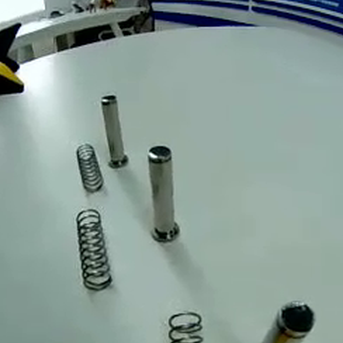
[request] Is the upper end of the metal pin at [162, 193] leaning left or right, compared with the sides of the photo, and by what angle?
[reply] Left by 5 degrees
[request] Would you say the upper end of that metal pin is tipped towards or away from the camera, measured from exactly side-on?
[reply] Towards the camera
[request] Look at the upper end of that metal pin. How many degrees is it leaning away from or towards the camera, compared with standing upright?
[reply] Towards the camera by 1 degree
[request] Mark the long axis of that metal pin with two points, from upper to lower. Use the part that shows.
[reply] [158, 146] and [166, 241]
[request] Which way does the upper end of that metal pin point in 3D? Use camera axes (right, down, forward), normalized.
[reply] x=-0.04, y=-0.80, z=-0.59
